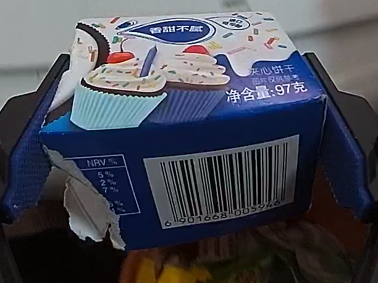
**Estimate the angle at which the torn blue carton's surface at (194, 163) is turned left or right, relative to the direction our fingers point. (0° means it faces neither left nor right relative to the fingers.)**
right by 6 degrees

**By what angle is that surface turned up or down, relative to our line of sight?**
down by 39 degrees

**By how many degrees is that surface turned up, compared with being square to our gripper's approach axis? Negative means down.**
5

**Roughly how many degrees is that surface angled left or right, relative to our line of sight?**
right by 9 degrees

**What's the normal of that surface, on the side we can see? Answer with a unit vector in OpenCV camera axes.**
(0.11, 0.58, -0.81)

